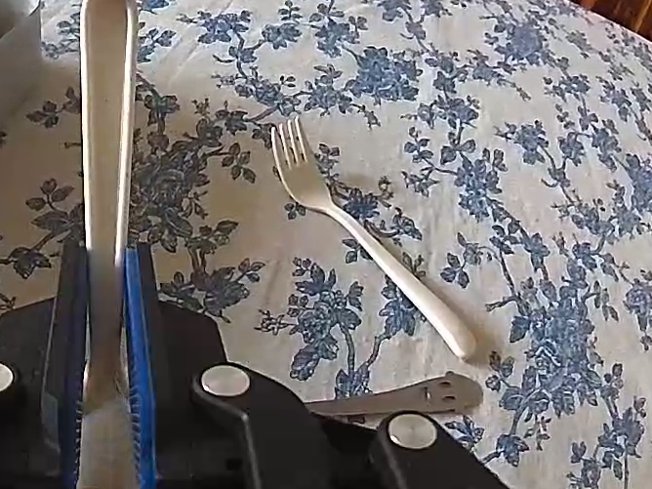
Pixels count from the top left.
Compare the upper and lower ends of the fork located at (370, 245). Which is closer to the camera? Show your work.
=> Ends: upper (261, 139); lower (476, 353)
Axis, lower to upper (right, down, forward): (-0.66, -0.67, 0.34)
Result: the lower end
